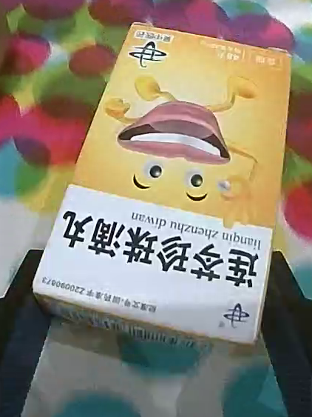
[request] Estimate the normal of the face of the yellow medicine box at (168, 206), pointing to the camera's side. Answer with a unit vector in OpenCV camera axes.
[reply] [0.01, -0.40, -0.91]
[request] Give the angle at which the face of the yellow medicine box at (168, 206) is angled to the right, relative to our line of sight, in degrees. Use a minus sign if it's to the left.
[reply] 2
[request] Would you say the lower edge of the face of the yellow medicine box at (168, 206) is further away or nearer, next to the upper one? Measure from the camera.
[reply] Nearer
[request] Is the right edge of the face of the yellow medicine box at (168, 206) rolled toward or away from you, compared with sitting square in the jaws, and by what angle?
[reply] 0°
